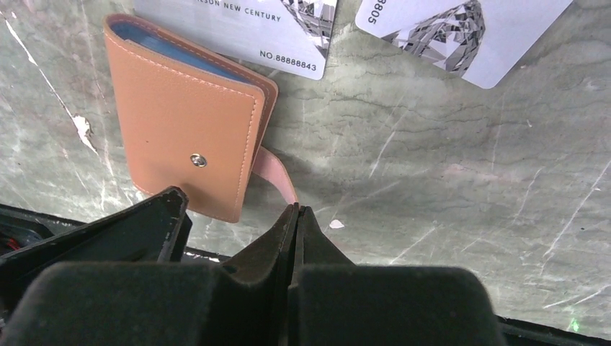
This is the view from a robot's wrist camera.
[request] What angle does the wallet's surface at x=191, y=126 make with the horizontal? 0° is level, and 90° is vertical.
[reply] 1°
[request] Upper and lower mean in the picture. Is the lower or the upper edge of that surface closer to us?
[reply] the upper edge
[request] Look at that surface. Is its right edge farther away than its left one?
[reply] no
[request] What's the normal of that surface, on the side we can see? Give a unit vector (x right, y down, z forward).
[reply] x=-0.25, y=0.68, z=-0.69
